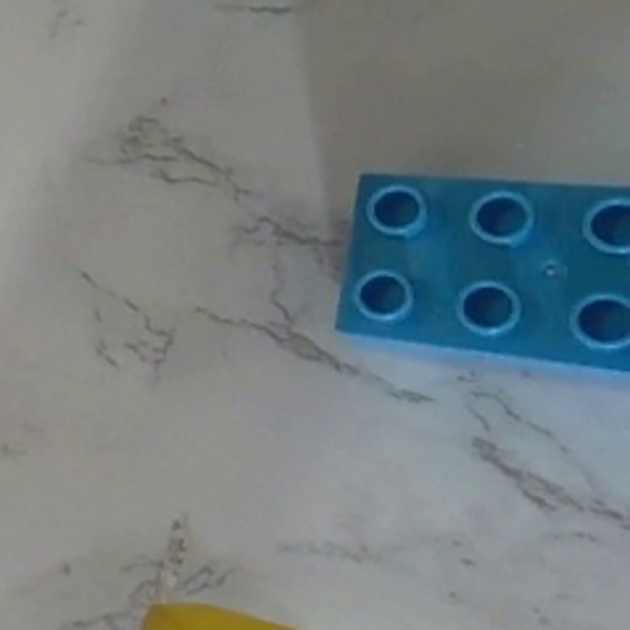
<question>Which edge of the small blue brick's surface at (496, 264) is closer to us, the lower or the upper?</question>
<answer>the lower edge</answer>
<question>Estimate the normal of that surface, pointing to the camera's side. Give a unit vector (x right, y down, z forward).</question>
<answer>[-0.18, -0.14, -0.97]</answer>
